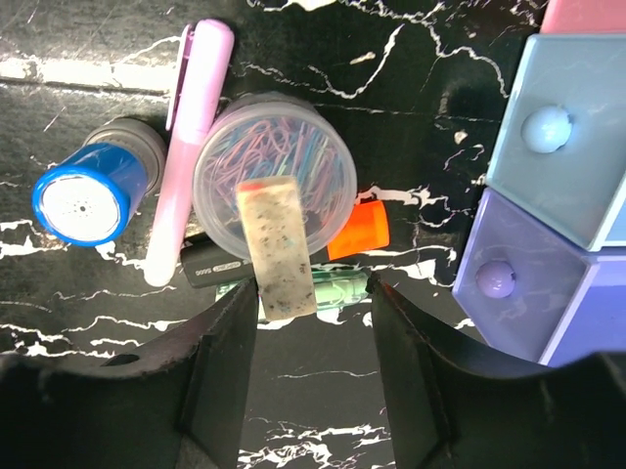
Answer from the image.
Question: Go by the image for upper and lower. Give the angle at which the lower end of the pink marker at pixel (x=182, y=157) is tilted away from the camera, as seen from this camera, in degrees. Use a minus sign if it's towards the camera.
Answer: 18

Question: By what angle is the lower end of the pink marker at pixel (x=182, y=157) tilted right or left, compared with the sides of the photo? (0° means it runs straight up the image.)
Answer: Left by 12°

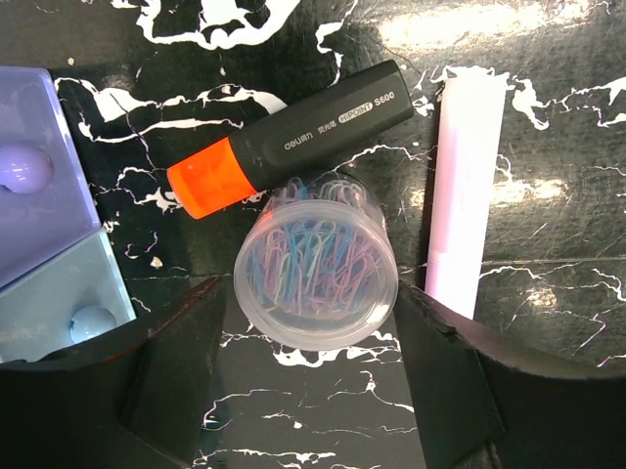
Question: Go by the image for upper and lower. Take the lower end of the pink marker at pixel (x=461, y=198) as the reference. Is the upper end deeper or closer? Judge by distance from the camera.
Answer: Closer

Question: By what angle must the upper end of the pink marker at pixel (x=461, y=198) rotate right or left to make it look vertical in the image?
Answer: Turn it left by 6°

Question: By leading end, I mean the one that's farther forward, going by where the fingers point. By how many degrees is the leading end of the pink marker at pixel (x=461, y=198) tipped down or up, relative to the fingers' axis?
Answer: Up by 65°

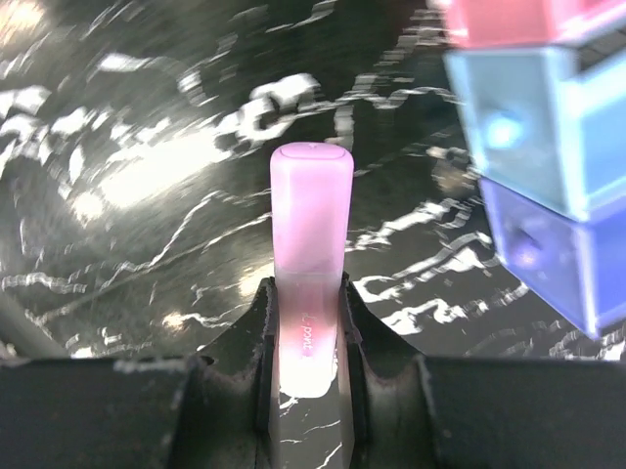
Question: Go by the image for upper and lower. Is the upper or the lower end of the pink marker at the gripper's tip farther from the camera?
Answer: Lower

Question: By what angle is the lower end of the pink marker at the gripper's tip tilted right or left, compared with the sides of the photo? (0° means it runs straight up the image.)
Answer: Left by 1°

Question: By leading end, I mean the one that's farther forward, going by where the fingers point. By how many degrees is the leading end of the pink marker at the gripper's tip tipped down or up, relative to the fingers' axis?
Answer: Up by 71°

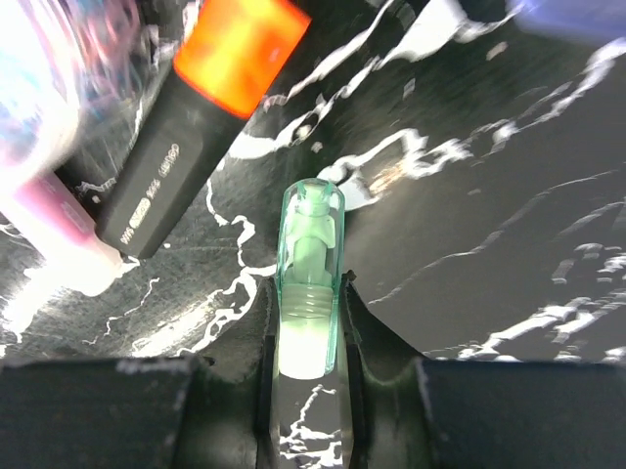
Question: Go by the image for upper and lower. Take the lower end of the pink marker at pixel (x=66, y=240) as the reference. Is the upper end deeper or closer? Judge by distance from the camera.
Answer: Closer

